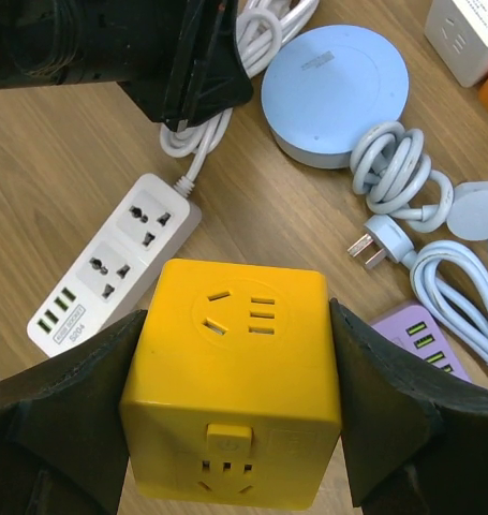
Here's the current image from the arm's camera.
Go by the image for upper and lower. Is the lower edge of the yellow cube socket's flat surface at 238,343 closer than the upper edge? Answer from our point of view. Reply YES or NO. YES
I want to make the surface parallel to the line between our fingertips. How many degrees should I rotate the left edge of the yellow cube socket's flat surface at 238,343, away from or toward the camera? turn it 5 degrees away from the camera
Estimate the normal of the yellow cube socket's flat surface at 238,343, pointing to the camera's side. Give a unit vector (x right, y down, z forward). (0.06, -0.74, -0.67)
